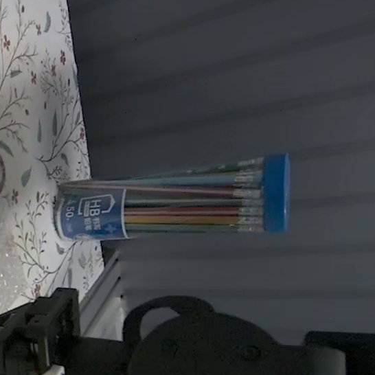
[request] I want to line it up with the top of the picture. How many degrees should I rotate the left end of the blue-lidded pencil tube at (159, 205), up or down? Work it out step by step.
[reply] Ends: left (55, 217); right (289, 190)
Result: turn it up by 7°
